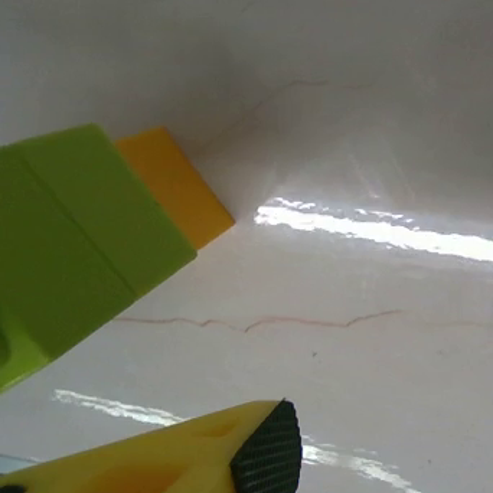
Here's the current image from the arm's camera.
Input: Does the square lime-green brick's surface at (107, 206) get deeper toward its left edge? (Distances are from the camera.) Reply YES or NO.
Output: NO
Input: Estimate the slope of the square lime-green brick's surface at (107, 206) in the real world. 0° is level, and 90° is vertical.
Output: 84 degrees
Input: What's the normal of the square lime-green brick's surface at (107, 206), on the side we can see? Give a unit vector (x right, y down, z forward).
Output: (0.66, -0.34, -0.67)
